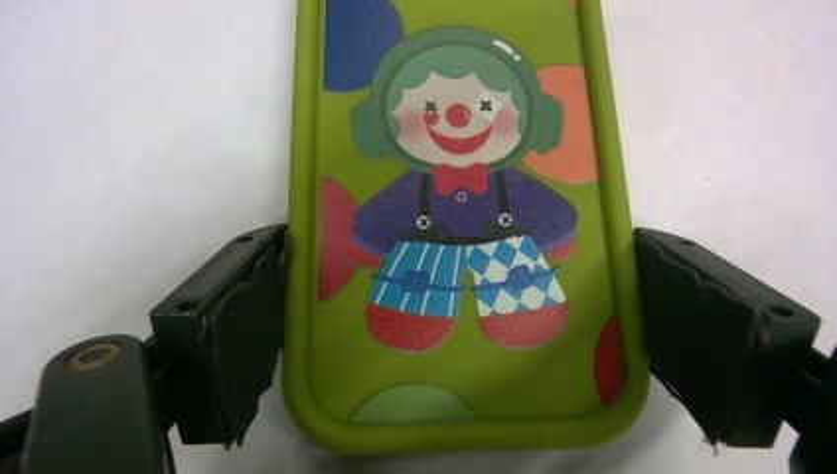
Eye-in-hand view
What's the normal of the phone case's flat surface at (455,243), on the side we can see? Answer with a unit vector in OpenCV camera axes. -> x=0.02, y=-0.25, z=-0.97
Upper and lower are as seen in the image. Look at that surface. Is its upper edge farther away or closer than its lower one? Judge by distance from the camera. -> farther away
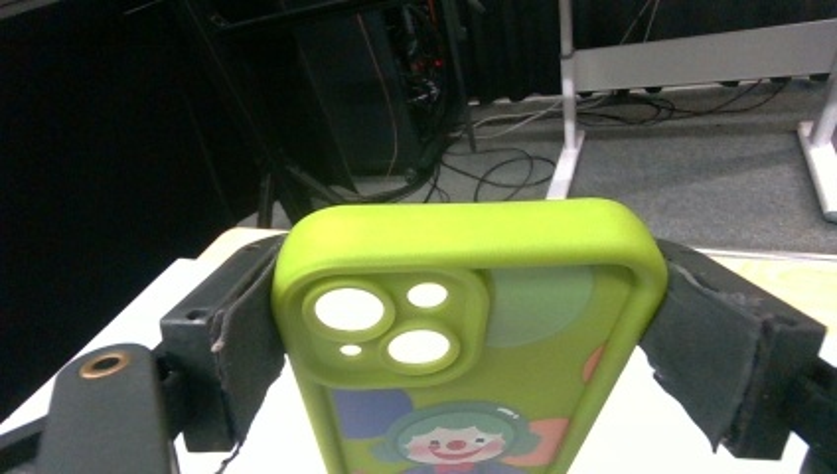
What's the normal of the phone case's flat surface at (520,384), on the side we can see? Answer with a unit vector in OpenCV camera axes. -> x=0.05, y=0.58, z=-0.81
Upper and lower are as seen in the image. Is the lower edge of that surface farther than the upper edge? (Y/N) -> Y
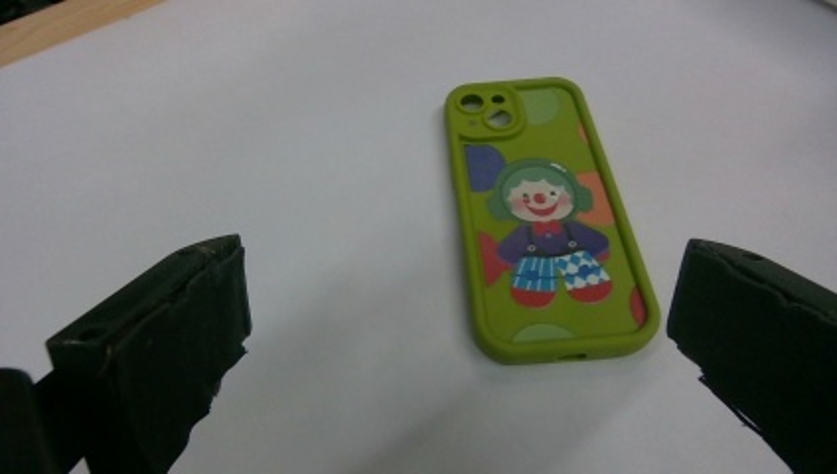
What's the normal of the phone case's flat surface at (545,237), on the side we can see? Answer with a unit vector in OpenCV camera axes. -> x=-0.04, y=-0.48, z=-0.88
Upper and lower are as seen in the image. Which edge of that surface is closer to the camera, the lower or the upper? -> lower
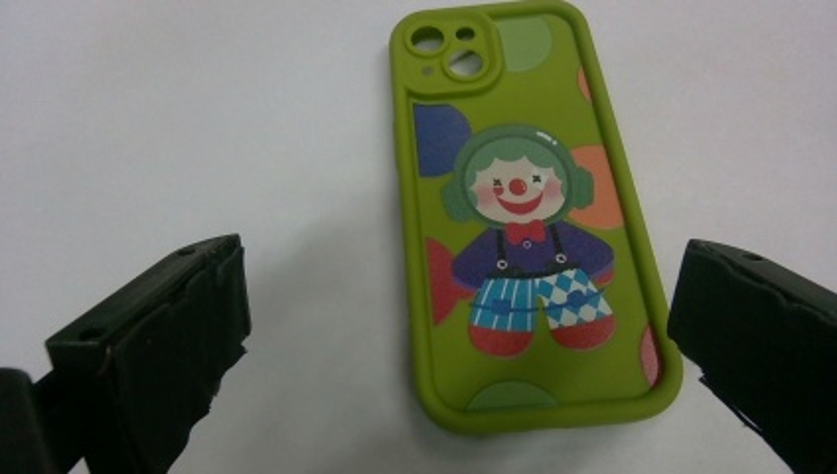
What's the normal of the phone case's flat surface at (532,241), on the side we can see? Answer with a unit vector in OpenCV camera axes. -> x=-0.05, y=-0.34, z=-0.94
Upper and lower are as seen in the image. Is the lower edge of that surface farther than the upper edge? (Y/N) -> N
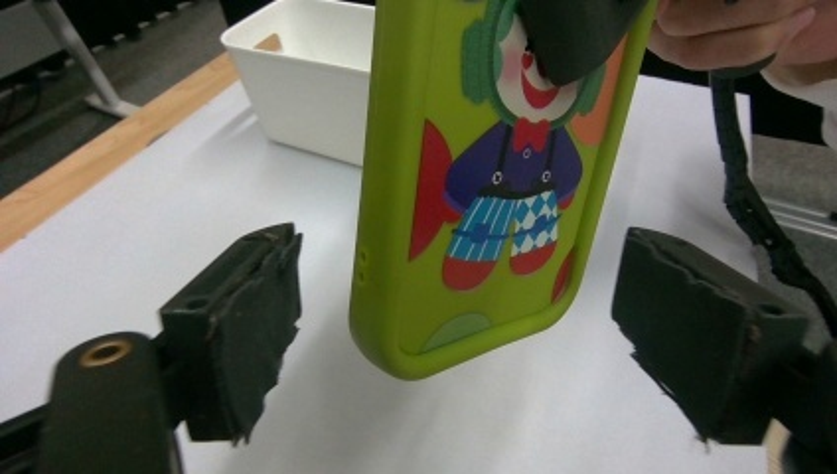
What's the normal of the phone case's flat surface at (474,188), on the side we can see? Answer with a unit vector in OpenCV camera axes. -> x=0.58, y=0.36, z=-0.73
